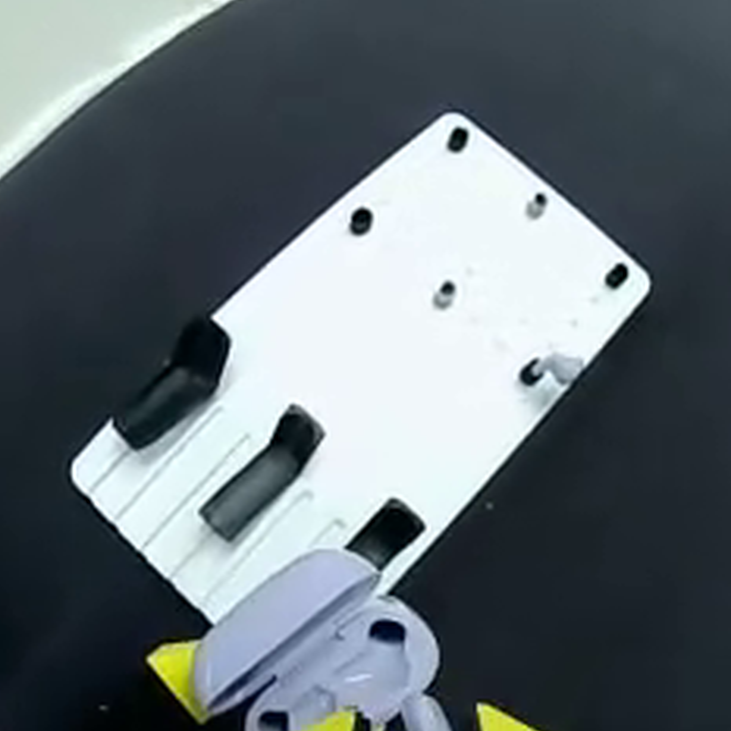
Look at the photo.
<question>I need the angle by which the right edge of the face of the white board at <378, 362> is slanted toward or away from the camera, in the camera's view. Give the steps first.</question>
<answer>Normal (right, down, forward): x=0.05, y=-0.30, z=-0.95
Result: away by 4°</answer>
